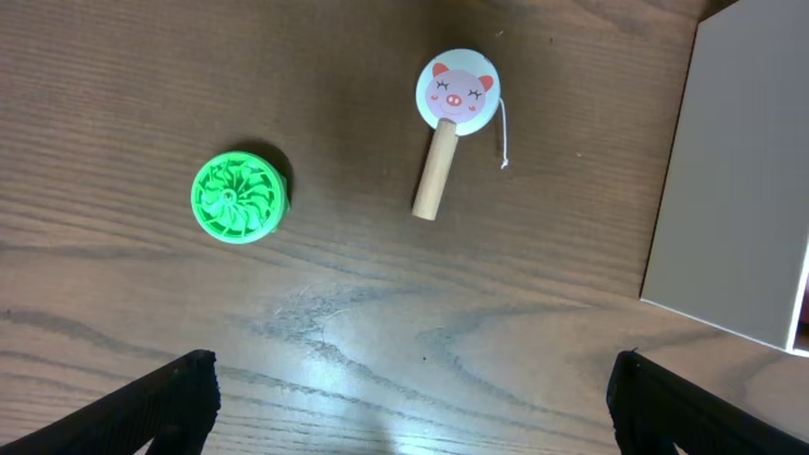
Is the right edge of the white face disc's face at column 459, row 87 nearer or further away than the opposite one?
nearer

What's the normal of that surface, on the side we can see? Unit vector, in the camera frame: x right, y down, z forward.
x=-0.26, y=0.02, z=-0.96

